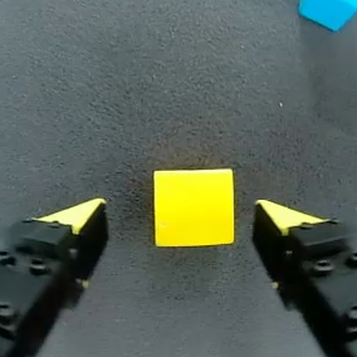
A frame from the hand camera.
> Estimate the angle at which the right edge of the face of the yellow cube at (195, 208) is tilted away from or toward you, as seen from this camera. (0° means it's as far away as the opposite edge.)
5 degrees away
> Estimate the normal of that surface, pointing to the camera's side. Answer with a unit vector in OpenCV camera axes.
(0.03, -0.02, -1.00)
